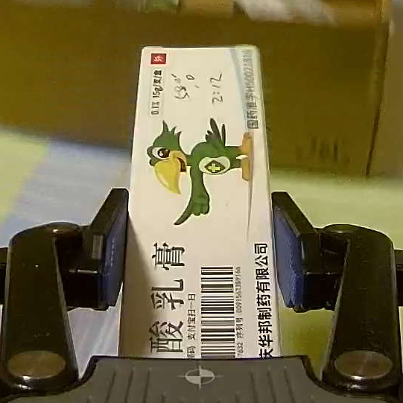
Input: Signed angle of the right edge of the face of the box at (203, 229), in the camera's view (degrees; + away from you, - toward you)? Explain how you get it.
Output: Normal (right, down, forward): [-0.02, -0.44, -0.90]
Result: -1
